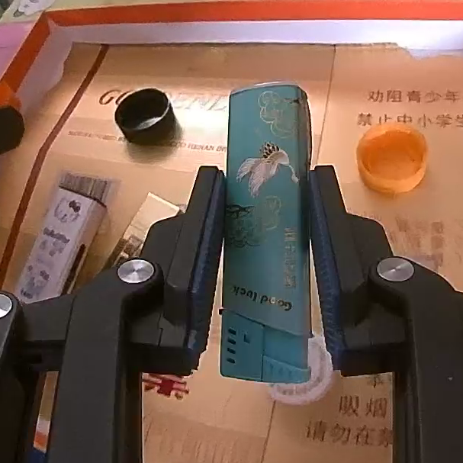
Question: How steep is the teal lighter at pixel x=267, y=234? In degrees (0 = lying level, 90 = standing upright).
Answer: 7 degrees.

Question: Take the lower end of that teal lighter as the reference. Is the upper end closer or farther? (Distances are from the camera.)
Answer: Farther.

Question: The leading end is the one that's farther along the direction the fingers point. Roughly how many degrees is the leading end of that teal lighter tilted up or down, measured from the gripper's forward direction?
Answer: Up by 39 degrees.

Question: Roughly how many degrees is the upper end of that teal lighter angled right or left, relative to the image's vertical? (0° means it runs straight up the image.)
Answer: 0 degrees.

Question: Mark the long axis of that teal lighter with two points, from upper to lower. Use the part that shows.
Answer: x=267, y=83 and x=266, y=382

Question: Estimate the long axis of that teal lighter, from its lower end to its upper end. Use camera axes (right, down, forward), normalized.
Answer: (0.04, -0.97, 0.26)

